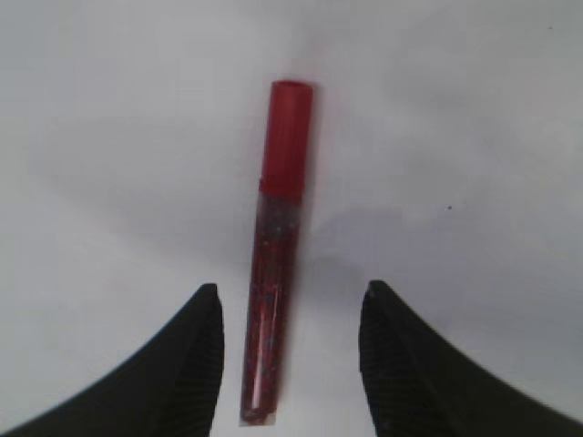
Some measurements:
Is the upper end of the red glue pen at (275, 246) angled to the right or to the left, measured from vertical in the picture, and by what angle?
to the right by 7 degrees
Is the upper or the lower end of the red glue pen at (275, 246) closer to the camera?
the upper end
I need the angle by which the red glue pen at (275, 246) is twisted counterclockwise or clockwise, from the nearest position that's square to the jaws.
clockwise by 7 degrees
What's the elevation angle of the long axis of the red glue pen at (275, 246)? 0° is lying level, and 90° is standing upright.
3 degrees
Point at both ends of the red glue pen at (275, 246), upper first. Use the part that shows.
(295, 81) and (253, 425)
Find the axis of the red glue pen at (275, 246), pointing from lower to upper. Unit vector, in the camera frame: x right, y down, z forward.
[0.12, -0.92, -0.37]
